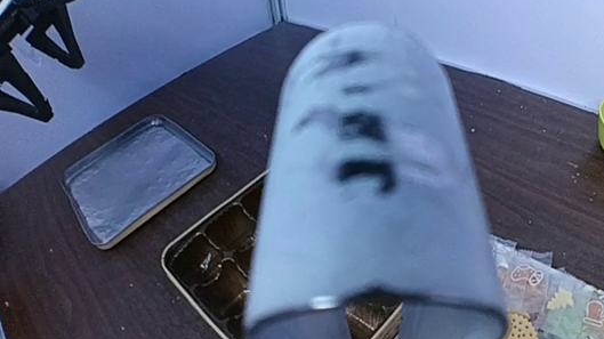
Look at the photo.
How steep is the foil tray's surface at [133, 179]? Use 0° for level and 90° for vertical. 1 degree
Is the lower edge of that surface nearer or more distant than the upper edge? nearer
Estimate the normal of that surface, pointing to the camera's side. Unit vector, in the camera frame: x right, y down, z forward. x=-0.16, y=-0.73, z=-0.67
